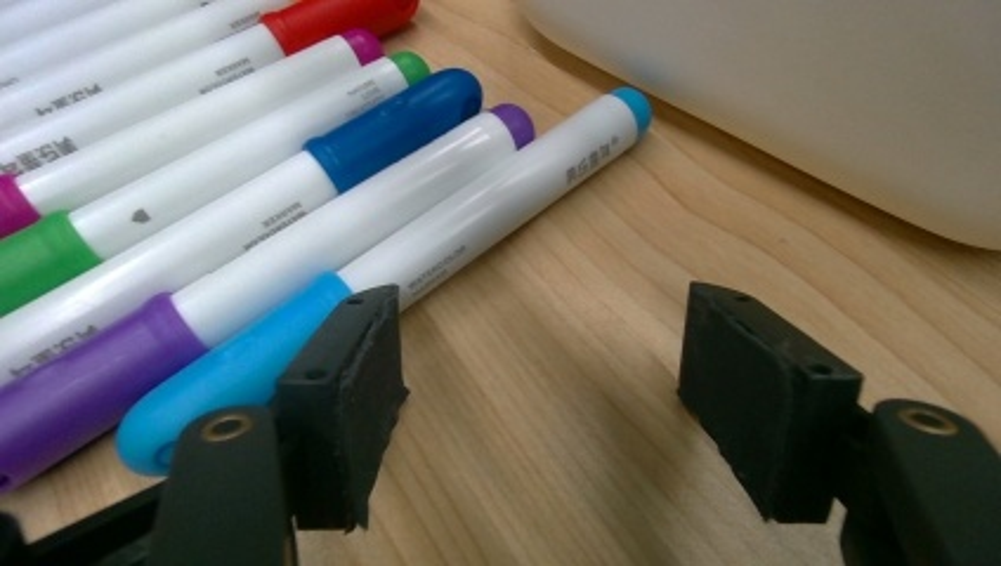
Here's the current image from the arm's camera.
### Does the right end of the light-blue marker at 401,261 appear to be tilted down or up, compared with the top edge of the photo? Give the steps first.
Ends: right 649,106; left 113,444
Result: up

